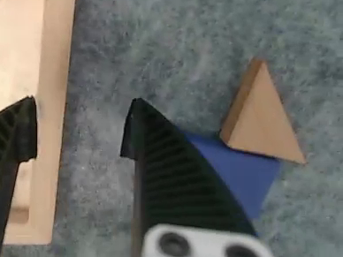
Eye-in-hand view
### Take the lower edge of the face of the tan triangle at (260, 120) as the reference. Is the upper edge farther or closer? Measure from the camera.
Closer

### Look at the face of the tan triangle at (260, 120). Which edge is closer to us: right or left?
Left

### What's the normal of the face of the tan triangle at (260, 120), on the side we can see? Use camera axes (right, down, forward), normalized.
x=0.38, y=0.33, z=-0.86

